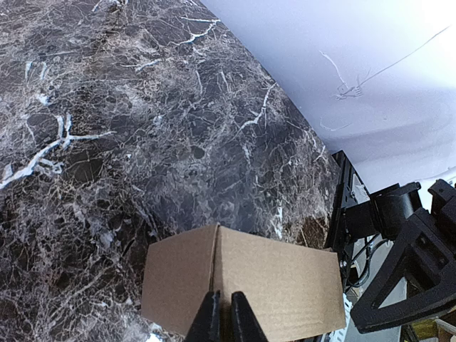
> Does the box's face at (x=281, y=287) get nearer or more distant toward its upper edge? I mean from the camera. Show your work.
Normal (right, down, forward): [0.60, -0.47, -0.65]
Result: More distant.
